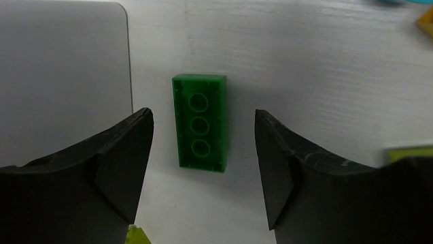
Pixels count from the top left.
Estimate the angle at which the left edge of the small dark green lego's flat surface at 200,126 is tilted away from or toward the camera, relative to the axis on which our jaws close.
15 degrees away
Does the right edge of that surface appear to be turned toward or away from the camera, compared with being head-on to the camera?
toward
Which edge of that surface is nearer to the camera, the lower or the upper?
upper
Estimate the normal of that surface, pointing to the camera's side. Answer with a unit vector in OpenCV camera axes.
[-0.26, 0.43, -0.86]
